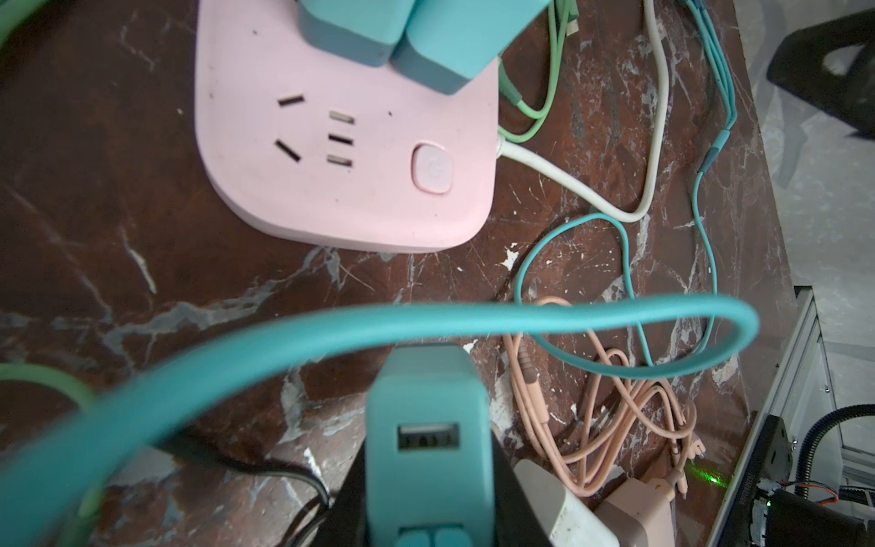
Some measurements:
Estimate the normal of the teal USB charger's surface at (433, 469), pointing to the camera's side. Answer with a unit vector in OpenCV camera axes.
[0.06, -0.07, -1.00]
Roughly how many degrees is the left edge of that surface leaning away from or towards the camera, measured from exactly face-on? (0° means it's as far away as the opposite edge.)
Towards the camera by 3°
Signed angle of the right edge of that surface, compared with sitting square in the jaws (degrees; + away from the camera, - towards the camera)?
2
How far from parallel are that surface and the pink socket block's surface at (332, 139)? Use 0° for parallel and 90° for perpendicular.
26°
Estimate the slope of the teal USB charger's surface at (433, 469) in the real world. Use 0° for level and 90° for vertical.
26°
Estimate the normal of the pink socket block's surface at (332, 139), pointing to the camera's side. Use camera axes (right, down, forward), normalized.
[0.48, -0.02, -0.87]
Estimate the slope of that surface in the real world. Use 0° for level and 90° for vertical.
0°
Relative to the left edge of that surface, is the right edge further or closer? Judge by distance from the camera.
Further
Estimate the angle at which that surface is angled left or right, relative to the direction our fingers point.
Right by 31°
